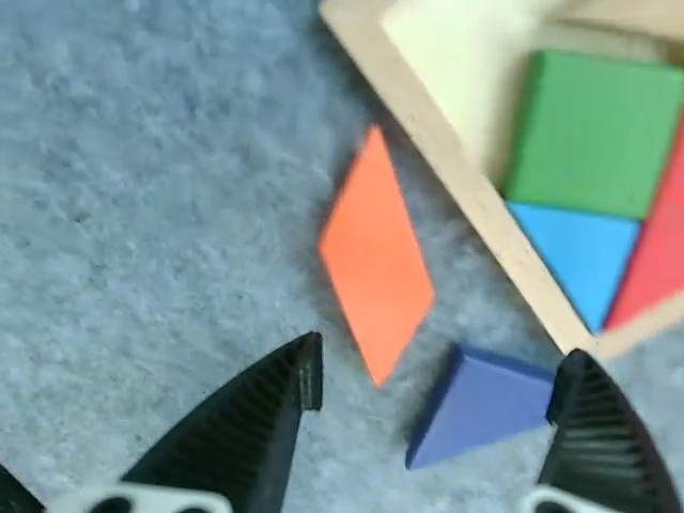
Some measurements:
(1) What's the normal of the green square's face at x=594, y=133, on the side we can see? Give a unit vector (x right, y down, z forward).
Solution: x=-0.03, y=0.38, z=-0.92
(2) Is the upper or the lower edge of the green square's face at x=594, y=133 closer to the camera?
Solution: Upper.
